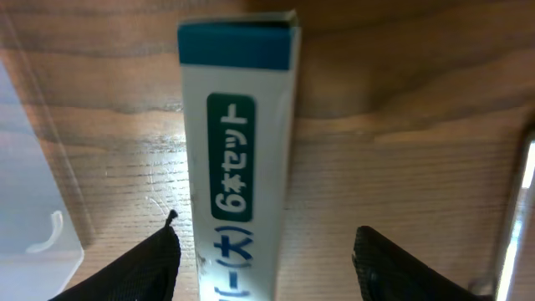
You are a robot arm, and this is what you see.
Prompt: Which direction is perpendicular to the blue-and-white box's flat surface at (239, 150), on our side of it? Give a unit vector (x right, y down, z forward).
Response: (-0.08, 0.41, -0.91)

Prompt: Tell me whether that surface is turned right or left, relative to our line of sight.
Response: Left

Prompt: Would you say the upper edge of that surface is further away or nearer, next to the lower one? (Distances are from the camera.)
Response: Nearer

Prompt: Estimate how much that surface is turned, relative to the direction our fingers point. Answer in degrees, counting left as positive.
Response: 5

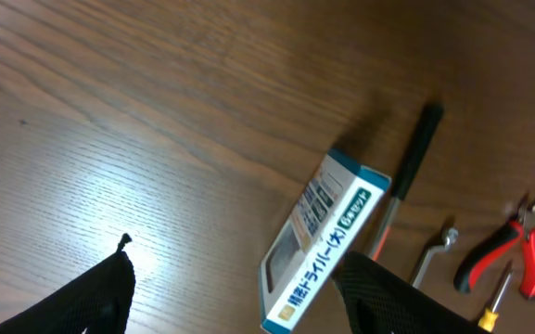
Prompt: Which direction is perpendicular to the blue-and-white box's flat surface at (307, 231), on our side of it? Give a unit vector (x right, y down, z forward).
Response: (-0.87, -0.45, -0.19)

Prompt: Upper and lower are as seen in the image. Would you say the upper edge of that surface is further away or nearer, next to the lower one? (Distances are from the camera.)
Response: Further away

